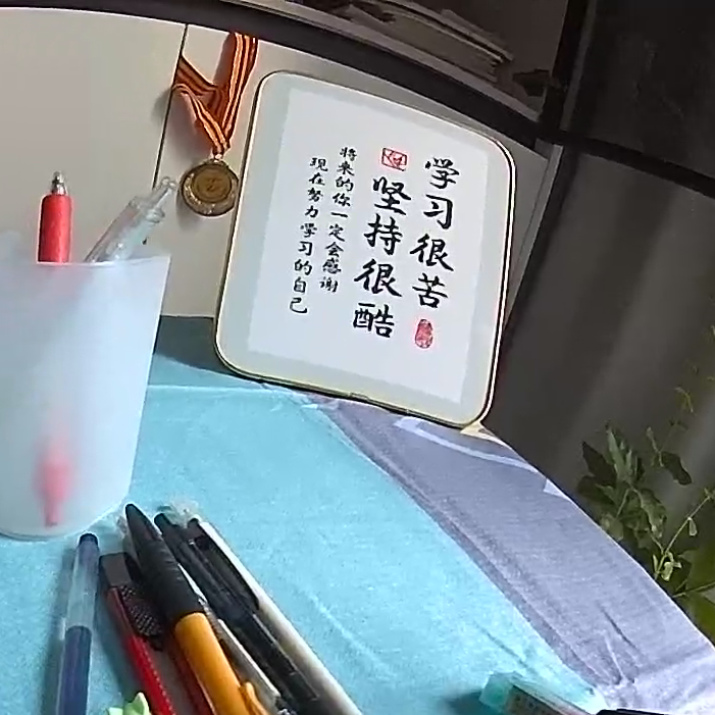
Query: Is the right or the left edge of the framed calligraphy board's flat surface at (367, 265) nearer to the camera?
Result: The left edge.
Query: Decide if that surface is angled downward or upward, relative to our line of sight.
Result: Upward.
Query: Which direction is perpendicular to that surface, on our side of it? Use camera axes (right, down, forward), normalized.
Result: (0.32, -0.13, -0.94)
